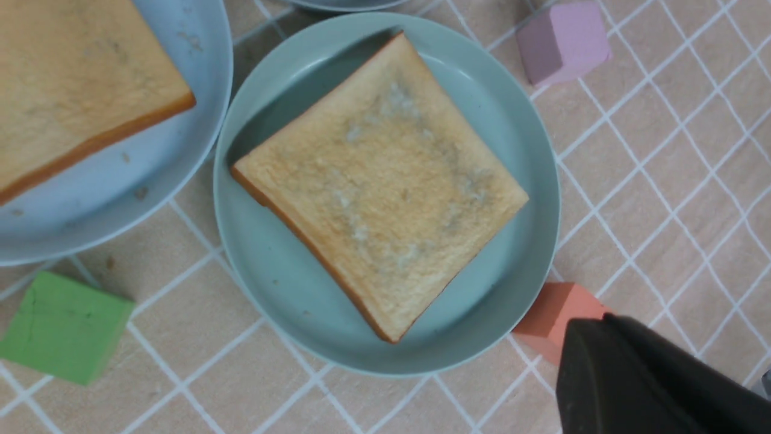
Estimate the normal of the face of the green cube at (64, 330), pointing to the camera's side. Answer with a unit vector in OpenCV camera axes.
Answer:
[0.31, -0.14, -0.94]
